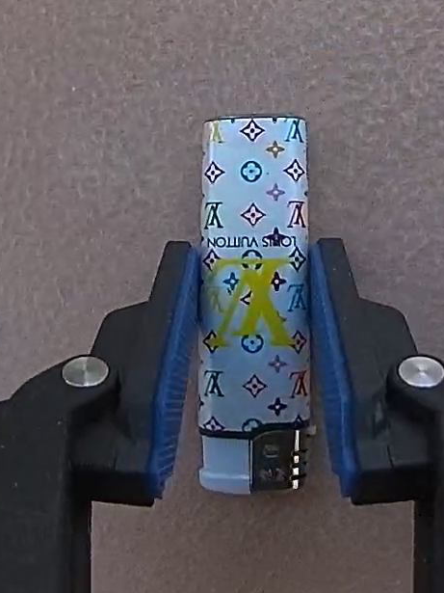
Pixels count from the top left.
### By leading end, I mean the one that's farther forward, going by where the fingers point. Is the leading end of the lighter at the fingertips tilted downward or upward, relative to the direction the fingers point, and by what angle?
Upward by 57 degrees.

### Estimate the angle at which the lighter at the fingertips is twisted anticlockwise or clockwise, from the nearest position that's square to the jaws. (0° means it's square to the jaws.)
0 degrees.

